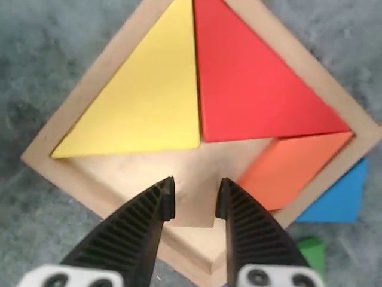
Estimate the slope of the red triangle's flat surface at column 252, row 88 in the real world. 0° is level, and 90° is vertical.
1 degree
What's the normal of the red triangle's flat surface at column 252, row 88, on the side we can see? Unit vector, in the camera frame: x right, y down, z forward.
(0.02, 0.24, -0.97)
